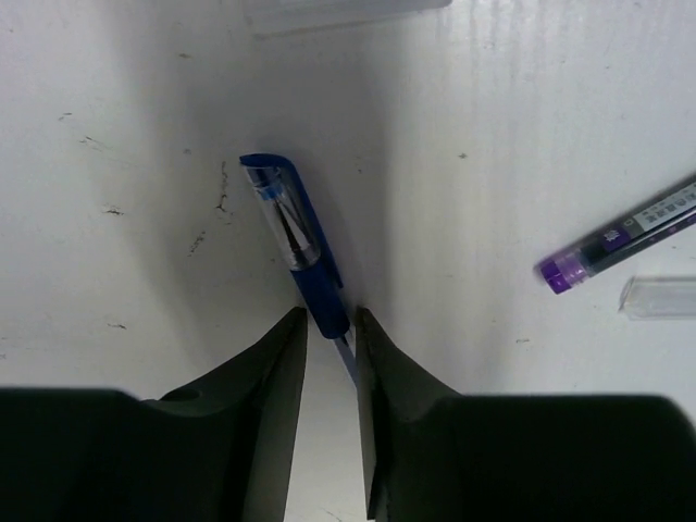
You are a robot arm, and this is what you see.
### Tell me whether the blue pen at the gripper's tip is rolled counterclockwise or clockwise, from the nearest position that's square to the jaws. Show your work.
Ends: upper <259, 148>; lower <359, 379>
Axis, lower to upper (right, down, forward): [-0.28, -0.77, -0.57]
Fingers: [0.01, -0.77, 0.64]
Result: CCW

